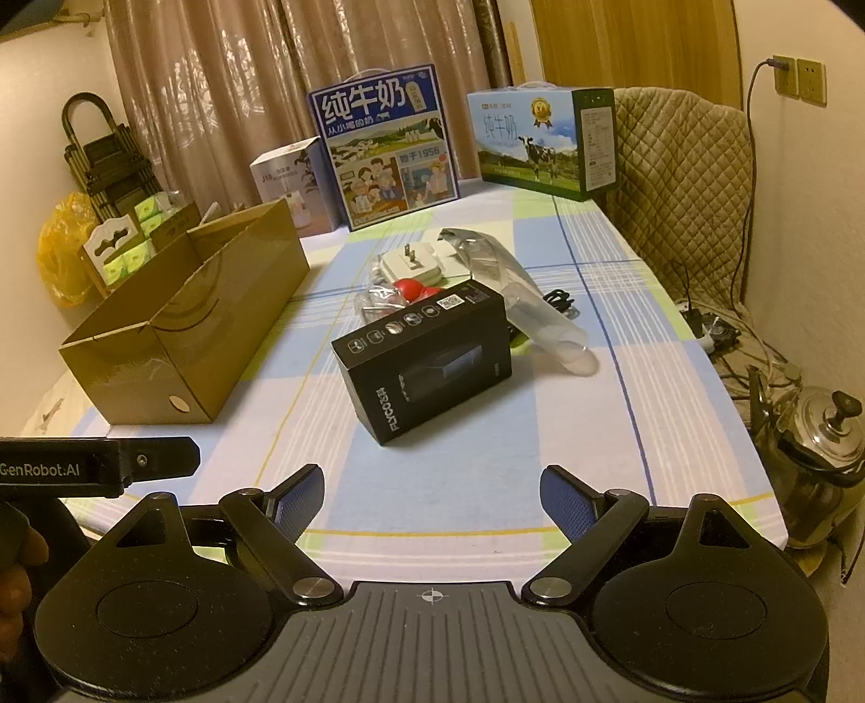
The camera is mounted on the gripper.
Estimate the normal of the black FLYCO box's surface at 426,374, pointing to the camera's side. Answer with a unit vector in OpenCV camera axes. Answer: (0.46, 0.44, -0.77)
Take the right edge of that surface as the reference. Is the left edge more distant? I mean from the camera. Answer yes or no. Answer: No
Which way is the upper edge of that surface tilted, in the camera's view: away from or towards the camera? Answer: Towards the camera
